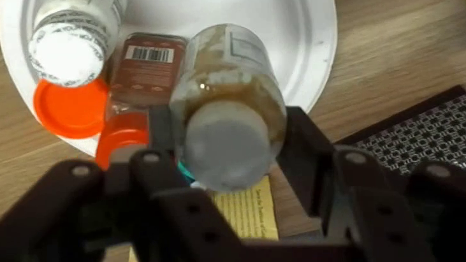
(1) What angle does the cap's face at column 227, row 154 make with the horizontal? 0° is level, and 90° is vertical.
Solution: 19°
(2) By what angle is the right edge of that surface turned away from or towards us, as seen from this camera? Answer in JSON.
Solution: {"direction": "away", "degrees": 5}
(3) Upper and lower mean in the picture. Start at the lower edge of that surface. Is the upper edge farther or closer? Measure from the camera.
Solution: closer
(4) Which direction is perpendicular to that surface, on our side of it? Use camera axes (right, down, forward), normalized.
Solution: x=0.10, y=0.33, z=-0.94
